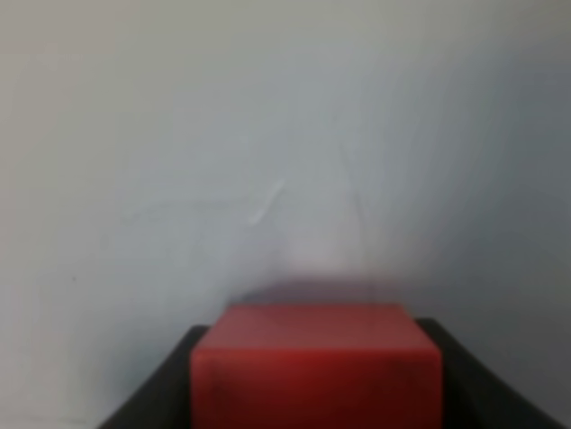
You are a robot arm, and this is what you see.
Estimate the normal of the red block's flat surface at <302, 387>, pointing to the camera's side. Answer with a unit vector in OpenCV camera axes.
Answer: x=-0.03, y=0.08, z=-1.00
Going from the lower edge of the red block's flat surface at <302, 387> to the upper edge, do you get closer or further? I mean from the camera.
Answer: closer
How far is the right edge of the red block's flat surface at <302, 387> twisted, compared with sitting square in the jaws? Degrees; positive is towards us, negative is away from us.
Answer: 3
